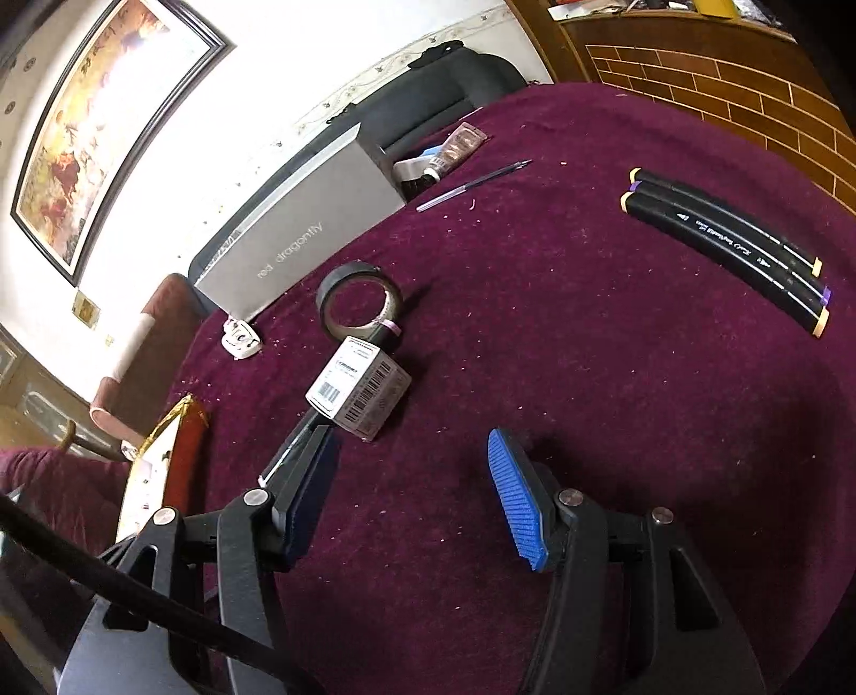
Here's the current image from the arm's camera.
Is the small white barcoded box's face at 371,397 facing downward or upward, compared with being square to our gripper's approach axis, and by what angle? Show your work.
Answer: Normal (right, down, forward): (0.65, 0.20, -0.74)
Fingers: (-0.05, -0.24, 0.97)
Result: 0 degrees
